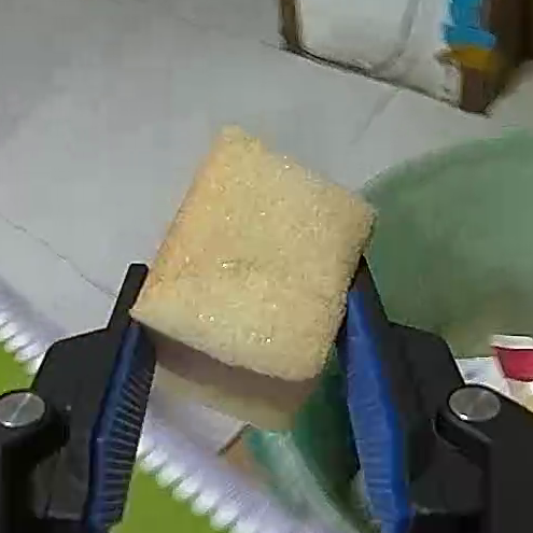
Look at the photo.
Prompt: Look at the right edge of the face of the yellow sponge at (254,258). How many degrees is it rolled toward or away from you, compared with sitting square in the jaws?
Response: away from me by 8 degrees

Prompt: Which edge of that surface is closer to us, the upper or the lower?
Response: the lower edge

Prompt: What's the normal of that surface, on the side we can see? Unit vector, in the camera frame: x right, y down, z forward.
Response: [0.17, -0.38, -0.91]

